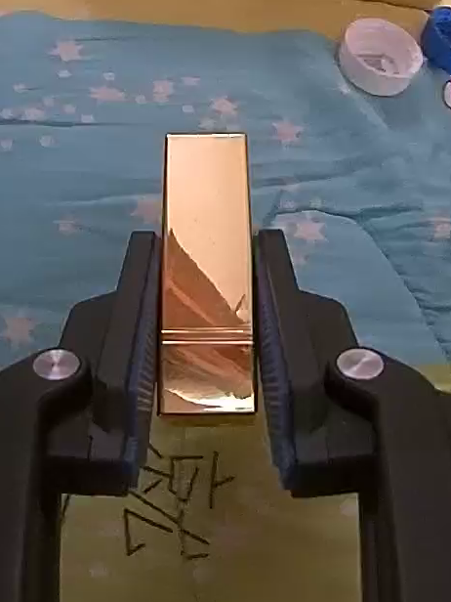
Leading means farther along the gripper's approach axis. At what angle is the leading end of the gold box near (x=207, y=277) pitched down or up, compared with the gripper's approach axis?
42 deg up
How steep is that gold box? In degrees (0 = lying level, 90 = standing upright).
8 deg
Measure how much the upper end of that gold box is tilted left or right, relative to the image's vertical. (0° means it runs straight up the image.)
0 deg
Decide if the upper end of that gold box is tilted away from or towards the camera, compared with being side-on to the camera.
Away
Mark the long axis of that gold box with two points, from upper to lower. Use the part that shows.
(x=208, y=133) and (x=206, y=419)
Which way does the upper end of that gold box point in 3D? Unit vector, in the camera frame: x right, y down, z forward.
x=-0.01, y=-0.97, z=0.23
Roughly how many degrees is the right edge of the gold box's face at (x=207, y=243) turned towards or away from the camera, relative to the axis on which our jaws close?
2 deg away
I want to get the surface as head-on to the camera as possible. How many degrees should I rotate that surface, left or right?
Turn it 2 deg left
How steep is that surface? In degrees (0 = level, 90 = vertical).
11 deg
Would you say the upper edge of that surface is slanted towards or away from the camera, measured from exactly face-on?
Away
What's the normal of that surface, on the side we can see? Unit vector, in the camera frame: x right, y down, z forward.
x=0.07, y=-0.24, z=-0.97
